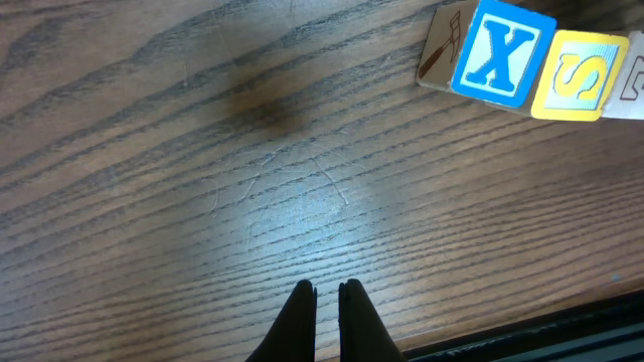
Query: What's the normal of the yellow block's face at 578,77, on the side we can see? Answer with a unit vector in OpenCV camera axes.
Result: x=0.14, y=0.36, z=-0.92
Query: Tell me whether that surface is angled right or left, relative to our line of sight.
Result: Right
